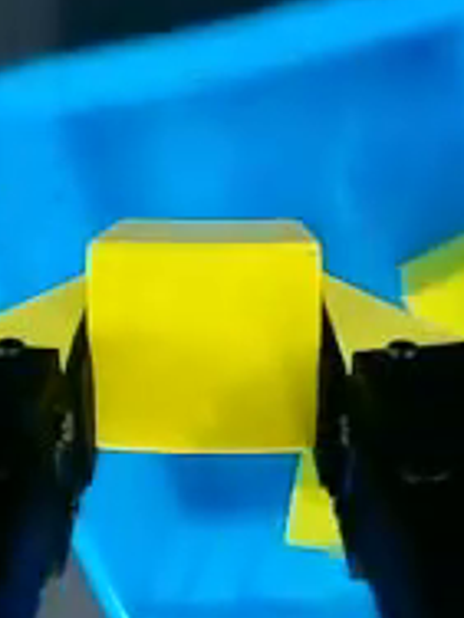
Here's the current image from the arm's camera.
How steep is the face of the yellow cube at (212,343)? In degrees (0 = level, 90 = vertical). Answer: 16°
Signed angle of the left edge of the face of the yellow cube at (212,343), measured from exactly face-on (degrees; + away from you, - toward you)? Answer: 3
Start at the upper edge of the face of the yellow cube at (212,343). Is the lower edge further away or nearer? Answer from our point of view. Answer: Further away
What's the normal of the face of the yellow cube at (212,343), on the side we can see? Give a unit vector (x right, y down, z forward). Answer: x=-0.03, y=0.23, z=-0.97
